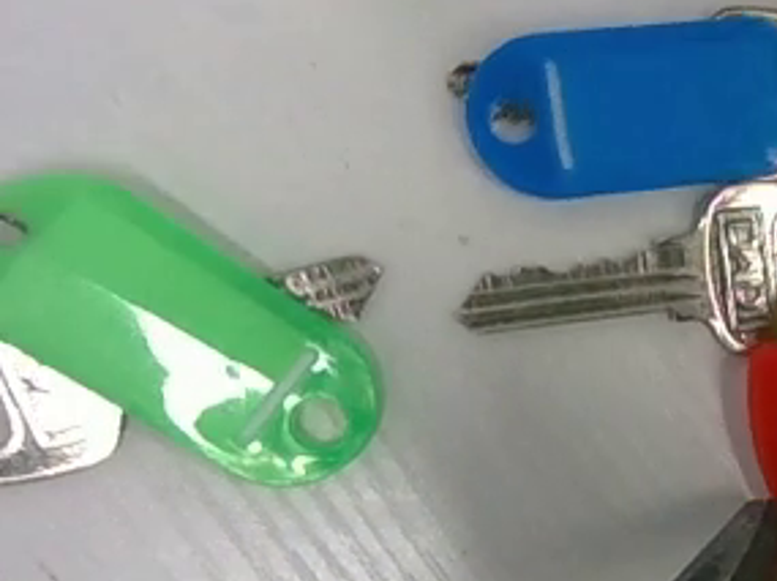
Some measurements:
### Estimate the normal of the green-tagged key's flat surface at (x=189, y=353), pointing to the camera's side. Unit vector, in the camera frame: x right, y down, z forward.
x=-0.02, y=0.10, z=-0.99

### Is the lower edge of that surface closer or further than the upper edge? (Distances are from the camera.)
Further

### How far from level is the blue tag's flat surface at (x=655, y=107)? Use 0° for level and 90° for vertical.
1 deg

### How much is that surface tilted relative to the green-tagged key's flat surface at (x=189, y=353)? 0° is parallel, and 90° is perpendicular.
10 deg

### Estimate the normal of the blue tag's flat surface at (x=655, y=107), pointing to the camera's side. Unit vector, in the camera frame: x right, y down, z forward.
x=-0.12, y=-0.05, z=-0.99

